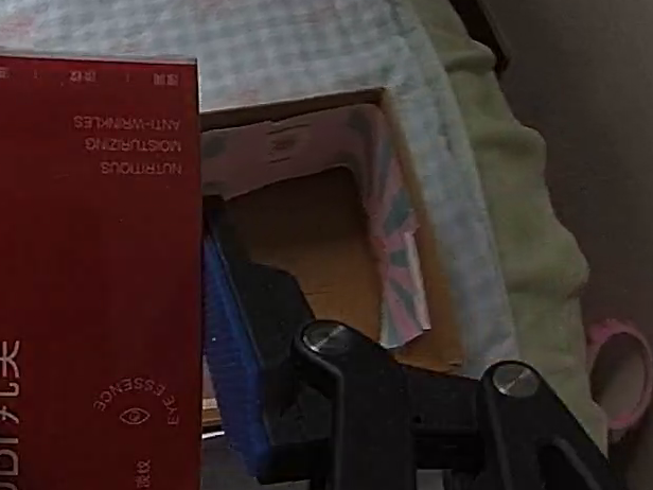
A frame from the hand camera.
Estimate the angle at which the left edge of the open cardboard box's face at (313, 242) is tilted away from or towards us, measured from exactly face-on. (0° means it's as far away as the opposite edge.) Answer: 3 degrees towards us
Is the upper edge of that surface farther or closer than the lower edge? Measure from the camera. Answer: Farther
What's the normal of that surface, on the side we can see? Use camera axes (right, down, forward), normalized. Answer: [0.07, -0.28, -0.96]
